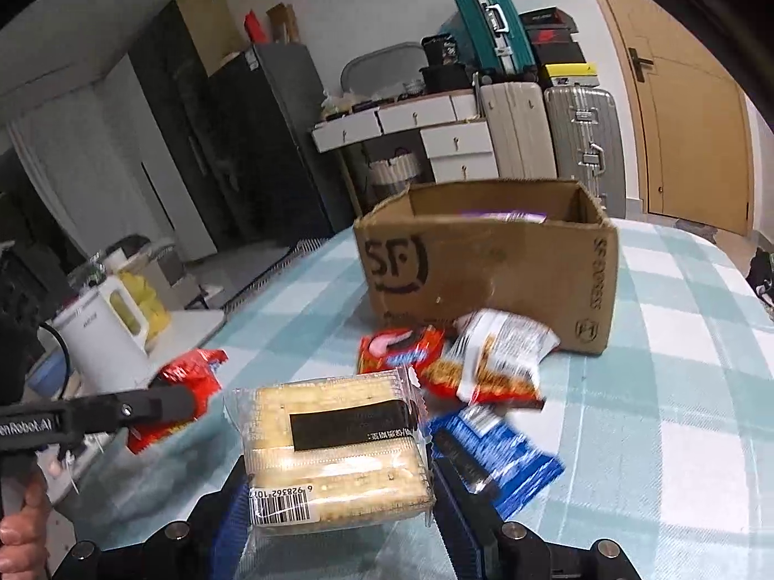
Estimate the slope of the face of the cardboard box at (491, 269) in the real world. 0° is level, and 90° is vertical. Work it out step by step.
Normal (right, down, forward): (-0.41, 0.49, -0.77)
Up: (-0.24, -0.86, -0.44)
Result: 89 deg
